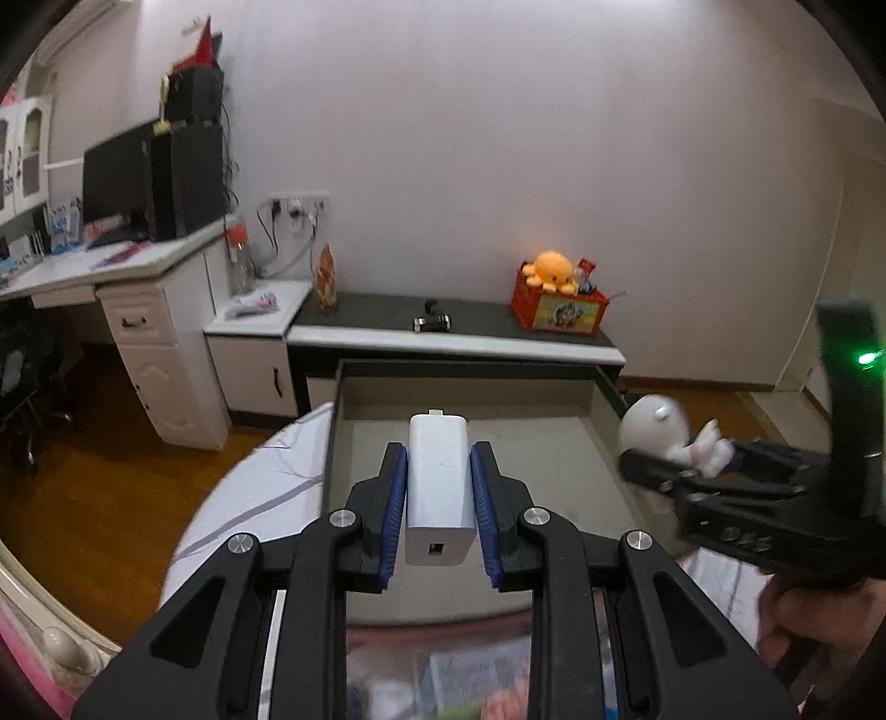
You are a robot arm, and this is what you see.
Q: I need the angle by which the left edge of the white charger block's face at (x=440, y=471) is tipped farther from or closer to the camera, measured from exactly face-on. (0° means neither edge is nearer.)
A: closer by 6 deg
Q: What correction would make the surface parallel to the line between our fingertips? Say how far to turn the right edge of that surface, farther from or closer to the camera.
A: turn it closer to the camera by 4 deg
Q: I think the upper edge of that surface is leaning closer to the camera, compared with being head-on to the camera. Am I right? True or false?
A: false
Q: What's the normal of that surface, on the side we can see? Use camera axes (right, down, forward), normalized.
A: [0.09, -0.72, -0.69]
